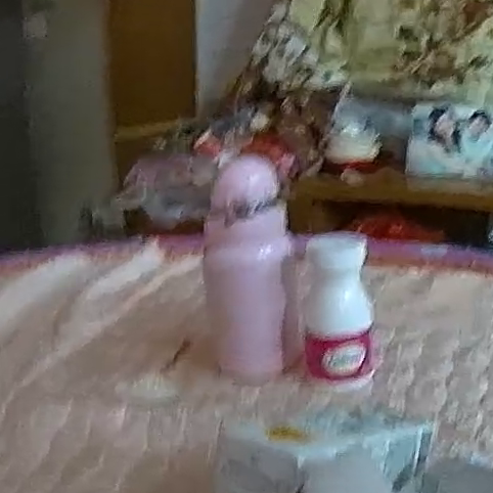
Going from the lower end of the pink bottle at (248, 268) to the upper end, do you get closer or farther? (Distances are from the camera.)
Closer
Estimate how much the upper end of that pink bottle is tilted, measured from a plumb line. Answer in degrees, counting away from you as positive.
3
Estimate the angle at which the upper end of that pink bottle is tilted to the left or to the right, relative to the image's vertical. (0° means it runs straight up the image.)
1° to the left
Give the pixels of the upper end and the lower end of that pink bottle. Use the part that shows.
(249, 155) and (253, 382)
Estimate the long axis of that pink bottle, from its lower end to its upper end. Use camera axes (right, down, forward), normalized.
(-0.05, -0.98, -0.20)
